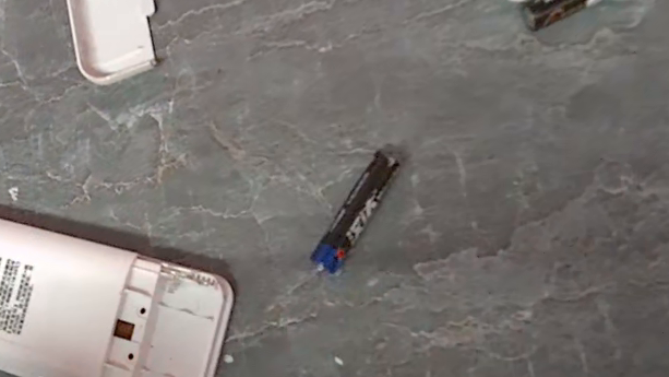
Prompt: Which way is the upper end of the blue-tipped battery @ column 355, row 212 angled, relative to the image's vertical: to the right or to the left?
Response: Right

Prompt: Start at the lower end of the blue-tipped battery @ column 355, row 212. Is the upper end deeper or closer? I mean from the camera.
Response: Deeper

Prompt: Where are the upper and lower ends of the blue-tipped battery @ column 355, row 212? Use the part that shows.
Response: column 390, row 153 and column 321, row 270

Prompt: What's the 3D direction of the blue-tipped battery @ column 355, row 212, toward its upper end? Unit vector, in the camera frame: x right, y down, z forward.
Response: [0.51, -0.84, 0.18]

